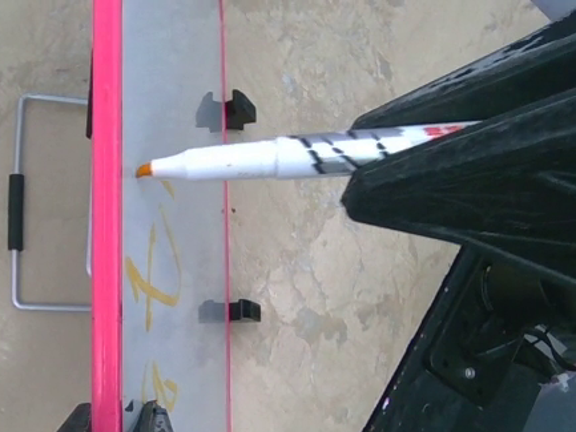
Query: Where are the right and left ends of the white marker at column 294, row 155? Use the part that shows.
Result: column 476, row 133 and column 136, row 175
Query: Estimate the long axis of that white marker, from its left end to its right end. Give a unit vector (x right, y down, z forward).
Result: [1.00, -0.08, 0.00]
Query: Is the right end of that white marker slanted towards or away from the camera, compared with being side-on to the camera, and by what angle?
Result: away from the camera by 1°
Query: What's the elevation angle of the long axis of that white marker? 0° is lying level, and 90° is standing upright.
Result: 29°
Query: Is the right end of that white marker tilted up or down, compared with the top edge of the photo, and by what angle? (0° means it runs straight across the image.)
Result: up by 7°
